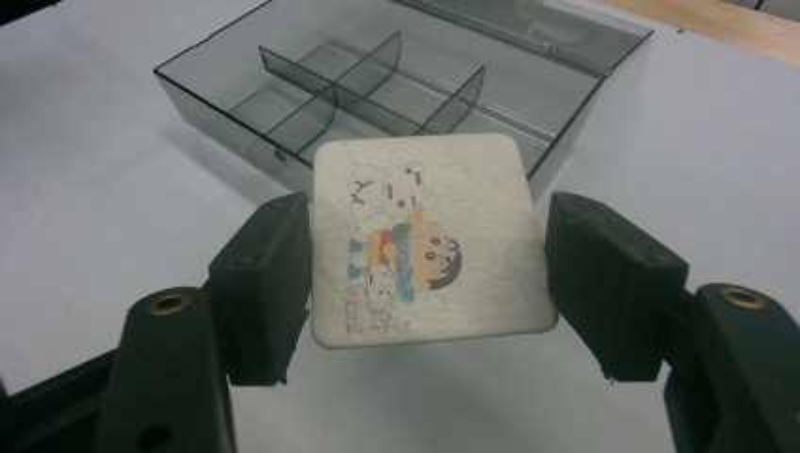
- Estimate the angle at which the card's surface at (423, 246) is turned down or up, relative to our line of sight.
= 18 degrees up.
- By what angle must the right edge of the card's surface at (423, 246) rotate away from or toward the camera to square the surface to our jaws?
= 0 degrees.
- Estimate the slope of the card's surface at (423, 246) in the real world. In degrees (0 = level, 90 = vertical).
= 13 degrees.
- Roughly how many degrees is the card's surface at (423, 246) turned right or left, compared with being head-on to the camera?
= 4 degrees right.
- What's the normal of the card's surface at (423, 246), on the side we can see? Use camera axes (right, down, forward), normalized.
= x=0.01, y=-0.36, z=-0.93
